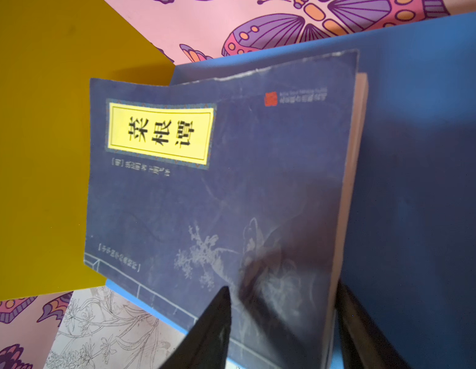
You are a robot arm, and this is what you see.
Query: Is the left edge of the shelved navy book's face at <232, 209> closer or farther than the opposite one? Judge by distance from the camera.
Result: farther
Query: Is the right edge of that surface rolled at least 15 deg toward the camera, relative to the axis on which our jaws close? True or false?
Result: true
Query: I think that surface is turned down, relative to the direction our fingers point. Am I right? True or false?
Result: false
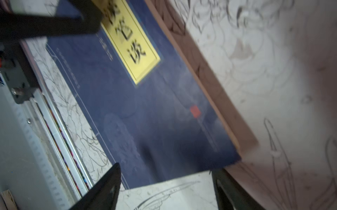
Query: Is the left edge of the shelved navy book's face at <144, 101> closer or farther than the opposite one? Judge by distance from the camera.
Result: farther
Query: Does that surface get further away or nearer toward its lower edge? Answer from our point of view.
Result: further away
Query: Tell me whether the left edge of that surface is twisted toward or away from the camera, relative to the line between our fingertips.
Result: away
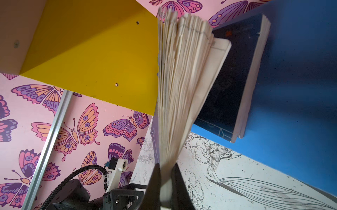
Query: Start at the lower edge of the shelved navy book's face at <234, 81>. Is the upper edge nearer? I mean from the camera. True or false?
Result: false
